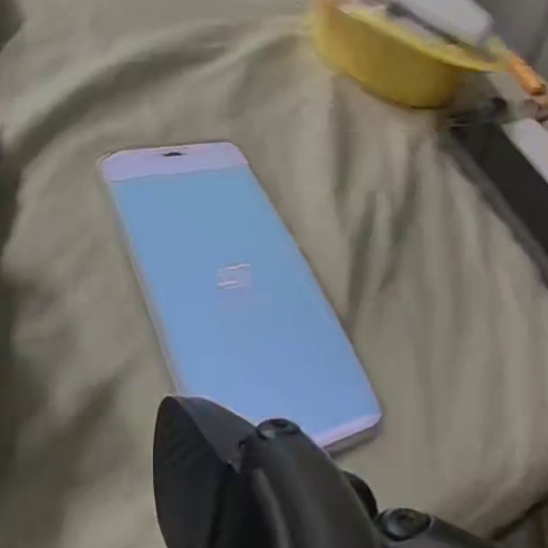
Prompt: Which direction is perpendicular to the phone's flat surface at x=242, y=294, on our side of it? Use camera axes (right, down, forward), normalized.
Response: [0.36, -0.60, -0.71]

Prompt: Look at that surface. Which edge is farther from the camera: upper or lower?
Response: The upper edge

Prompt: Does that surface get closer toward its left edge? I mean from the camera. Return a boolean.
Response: True

